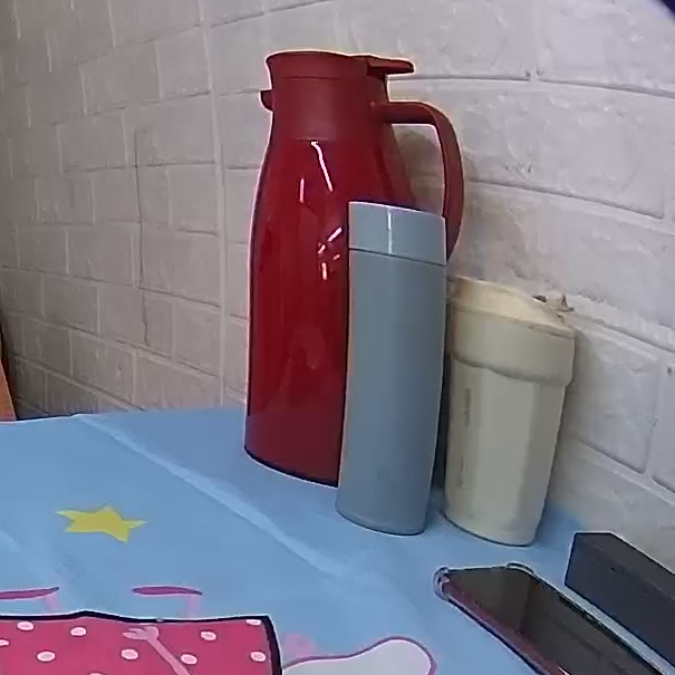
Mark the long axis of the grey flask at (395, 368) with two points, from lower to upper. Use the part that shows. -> (377, 531) and (398, 206)
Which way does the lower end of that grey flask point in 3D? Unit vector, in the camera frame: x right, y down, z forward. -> [-0.11, 0.99, 0.06]
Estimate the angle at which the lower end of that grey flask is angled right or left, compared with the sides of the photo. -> left by 4 degrees
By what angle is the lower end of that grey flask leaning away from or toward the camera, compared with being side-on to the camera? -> away by 5 degrees
